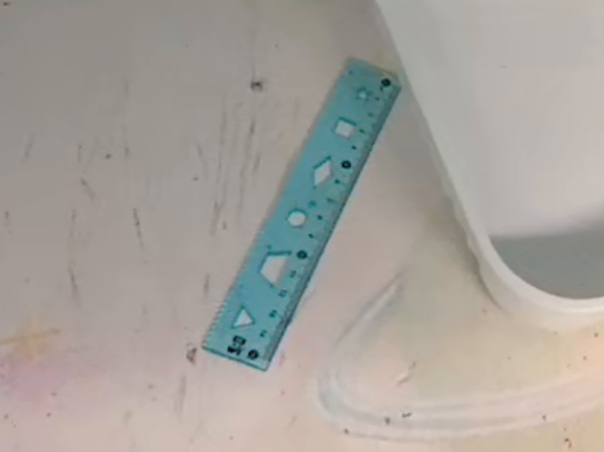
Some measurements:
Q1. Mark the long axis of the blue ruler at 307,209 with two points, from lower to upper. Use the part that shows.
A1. 232,361 and 377,66

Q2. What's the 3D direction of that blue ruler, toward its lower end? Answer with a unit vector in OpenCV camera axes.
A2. (-0.40, 0.85, -0.34)

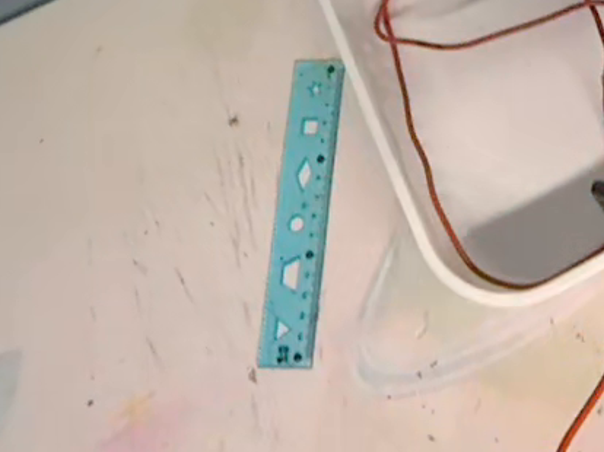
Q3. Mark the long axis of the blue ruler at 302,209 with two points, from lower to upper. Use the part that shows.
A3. 284,369 and 319,59

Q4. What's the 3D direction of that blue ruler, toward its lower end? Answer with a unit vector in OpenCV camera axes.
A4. (-0.09, 0.98, -0.17)

